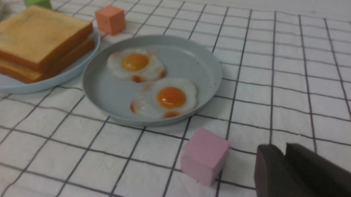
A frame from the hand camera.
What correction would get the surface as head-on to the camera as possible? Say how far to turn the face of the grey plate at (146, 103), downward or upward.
Turn it down by 41 deg.

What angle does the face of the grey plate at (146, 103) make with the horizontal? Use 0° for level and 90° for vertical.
4 deg.

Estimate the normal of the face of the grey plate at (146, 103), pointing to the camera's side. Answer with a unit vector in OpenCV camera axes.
x=-0.04, y=-0.67, z=-0.74

